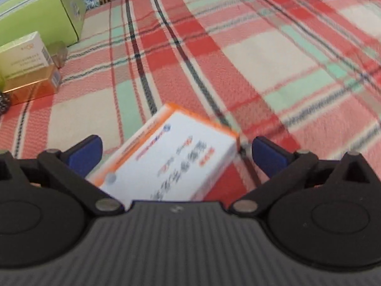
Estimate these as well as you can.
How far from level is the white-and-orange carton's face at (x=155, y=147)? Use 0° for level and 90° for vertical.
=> 3°
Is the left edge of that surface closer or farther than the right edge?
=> farther
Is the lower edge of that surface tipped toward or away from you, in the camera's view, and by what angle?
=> toward by 33°
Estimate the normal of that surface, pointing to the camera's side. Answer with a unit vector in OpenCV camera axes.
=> x=-0.19, y=-0.54, z=-0.82
